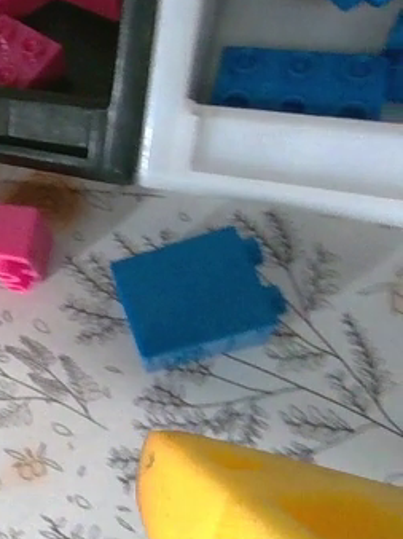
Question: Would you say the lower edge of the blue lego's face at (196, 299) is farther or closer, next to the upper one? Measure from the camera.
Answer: closer

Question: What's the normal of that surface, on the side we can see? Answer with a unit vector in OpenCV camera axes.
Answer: [0.04, -0.27, -0.96]

